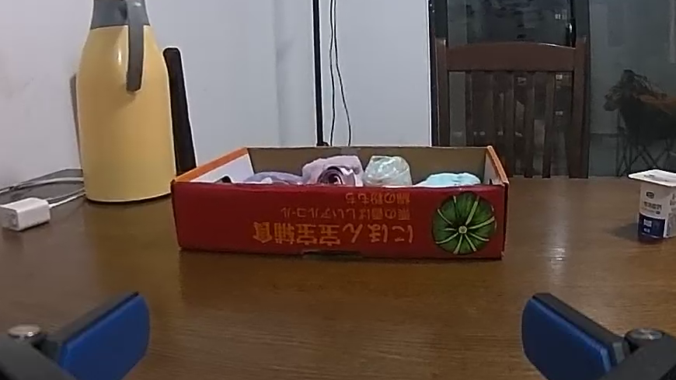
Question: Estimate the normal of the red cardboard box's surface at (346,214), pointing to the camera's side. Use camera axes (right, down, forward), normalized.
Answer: (-0.21, 0.25, -0.94)

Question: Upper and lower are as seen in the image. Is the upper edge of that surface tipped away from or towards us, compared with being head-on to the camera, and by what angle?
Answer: 17° towards us

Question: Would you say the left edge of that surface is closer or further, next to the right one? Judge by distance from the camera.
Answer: further

